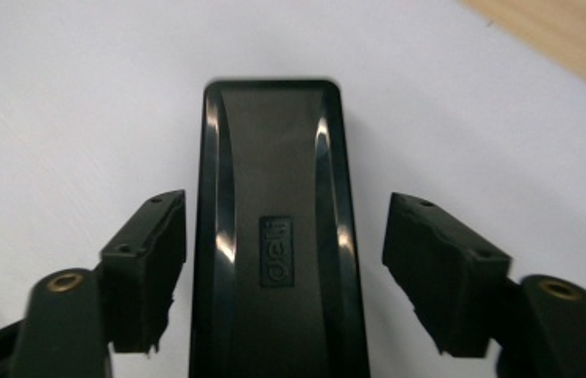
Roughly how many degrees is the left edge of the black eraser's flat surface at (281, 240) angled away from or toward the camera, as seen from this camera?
3 degrees toward the camera
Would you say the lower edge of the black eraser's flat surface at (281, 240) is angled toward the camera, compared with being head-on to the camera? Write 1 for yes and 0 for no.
1
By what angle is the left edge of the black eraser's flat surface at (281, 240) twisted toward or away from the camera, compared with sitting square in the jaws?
3 degrees away from the camera
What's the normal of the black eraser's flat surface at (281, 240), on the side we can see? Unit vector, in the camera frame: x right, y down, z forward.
[0.08, -0.34, -0.94]
